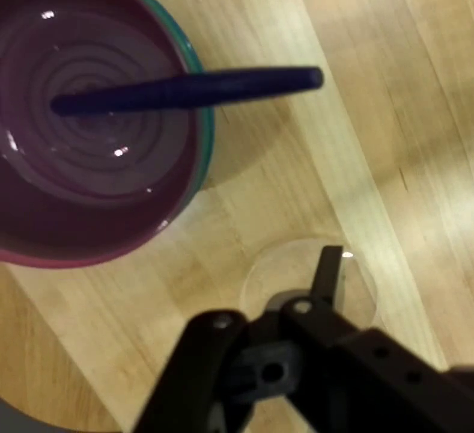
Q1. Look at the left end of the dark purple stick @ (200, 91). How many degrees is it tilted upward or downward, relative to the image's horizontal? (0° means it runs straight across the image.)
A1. Down by 7 degrees

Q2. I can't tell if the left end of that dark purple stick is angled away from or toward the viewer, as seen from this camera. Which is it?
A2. Away

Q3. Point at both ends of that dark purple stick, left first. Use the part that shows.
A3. (51, 109) and (323, 76)

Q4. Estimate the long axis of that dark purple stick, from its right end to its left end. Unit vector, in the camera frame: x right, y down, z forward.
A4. x=-0.67, y=-0.06, z=0.74

